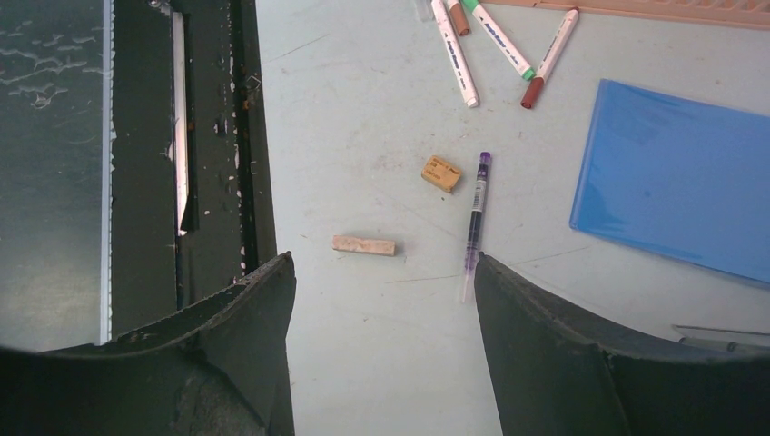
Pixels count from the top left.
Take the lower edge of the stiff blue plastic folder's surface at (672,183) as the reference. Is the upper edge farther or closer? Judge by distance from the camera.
Farther

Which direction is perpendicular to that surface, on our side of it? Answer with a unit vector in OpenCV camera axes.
[-0.04, -0.21, -0.98]

